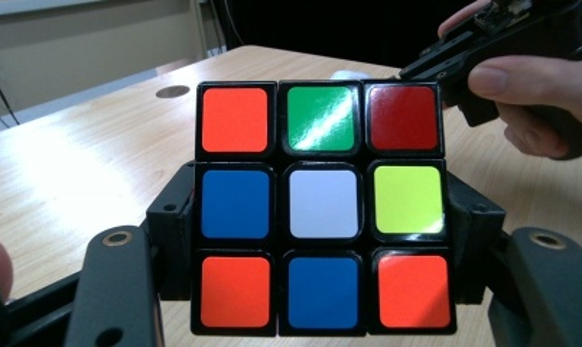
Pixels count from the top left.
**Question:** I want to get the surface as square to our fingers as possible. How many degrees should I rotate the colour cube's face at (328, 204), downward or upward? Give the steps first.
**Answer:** Normal (right, down, forward): x=0.02, y=-0.08, z=-1.00
Fingers: x=-0.04, y=-0.32, z=0.95
Result: turn it downward by 23 degrees

